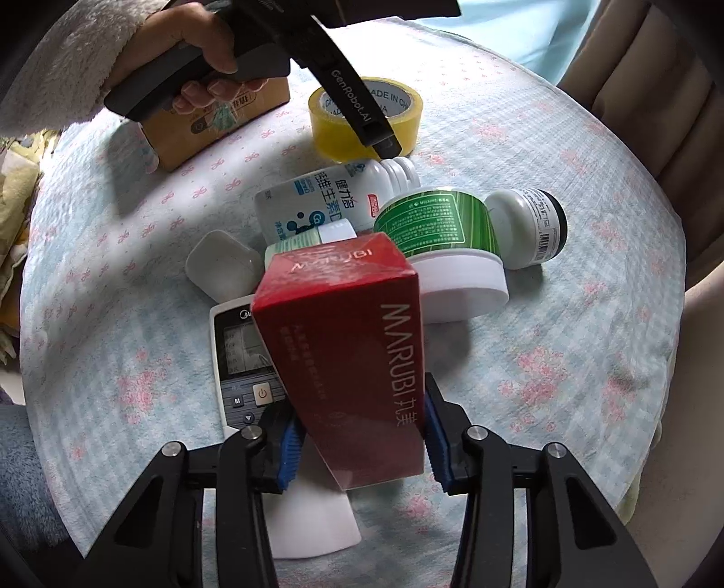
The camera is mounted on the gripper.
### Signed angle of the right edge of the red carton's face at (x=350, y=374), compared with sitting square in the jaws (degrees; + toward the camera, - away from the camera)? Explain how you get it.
Normal (right, down, forward): x=0.11, y=0.44, z=-0.89
Line between the fingertips: x=1.00, y=0.00, z=0.00
Result: -7

